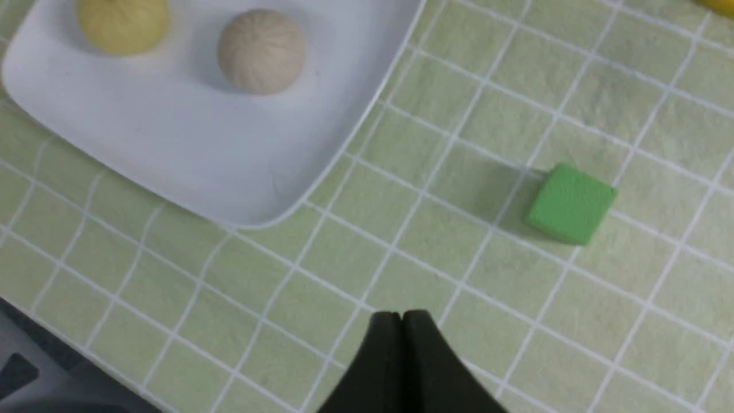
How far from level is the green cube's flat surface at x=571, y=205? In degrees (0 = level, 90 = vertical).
1°

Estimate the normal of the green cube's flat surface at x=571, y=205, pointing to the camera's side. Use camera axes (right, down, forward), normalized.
x=-0.17, y=-0.12, z=-0.98

